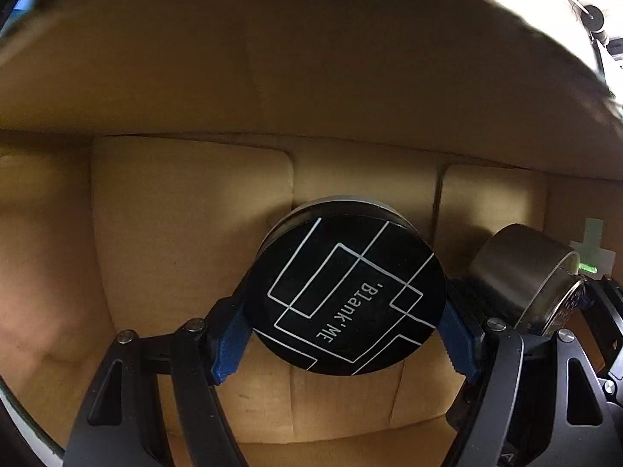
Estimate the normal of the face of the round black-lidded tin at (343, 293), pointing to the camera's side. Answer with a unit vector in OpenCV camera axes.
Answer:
(-0.12, 0.37, -0.92)
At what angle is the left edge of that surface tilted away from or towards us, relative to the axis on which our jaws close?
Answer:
Away by 1 deg.
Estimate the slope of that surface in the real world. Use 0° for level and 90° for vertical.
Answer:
15 deg.
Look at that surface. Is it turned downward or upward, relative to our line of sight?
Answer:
Down.
